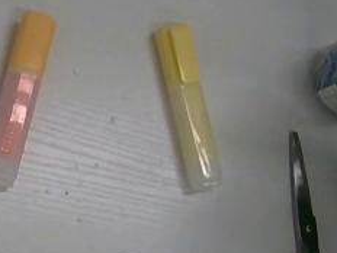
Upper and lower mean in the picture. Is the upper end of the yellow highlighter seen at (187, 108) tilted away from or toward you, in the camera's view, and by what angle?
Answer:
6 degrees away
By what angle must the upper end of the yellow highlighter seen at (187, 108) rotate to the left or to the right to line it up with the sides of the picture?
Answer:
Turn it 13 degrees right
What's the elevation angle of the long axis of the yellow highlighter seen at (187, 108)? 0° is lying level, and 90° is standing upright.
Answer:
4 degrees
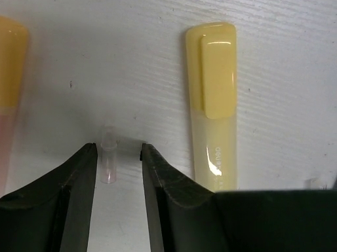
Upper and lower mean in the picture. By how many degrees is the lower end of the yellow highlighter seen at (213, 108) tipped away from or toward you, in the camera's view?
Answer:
25 degrees away
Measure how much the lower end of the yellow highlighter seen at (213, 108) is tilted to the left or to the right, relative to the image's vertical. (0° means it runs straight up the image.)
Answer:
2 degrees right
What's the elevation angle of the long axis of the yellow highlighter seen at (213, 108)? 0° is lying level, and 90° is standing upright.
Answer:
4 degrees
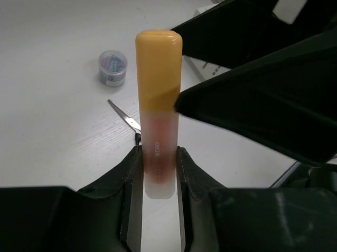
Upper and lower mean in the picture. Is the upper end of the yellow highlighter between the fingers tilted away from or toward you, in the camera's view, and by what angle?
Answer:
33 degrees toward
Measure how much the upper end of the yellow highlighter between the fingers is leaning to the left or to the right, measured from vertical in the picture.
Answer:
0 degrees
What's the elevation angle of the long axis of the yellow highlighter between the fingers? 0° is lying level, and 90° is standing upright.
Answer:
50 degrees
